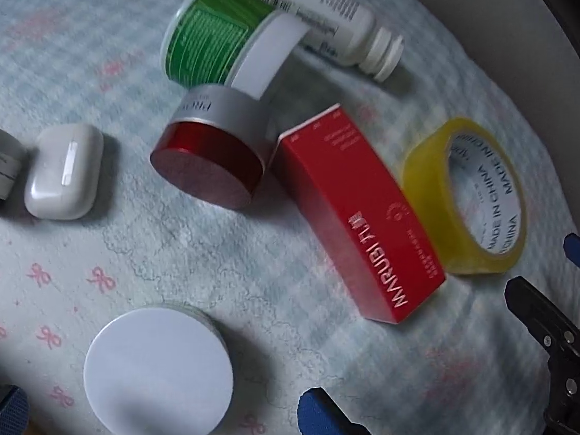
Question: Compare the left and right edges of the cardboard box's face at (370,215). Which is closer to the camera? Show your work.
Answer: Normal (right, down, forward): x=0.20, y=-0.20, z=-0.96
Result: Left.

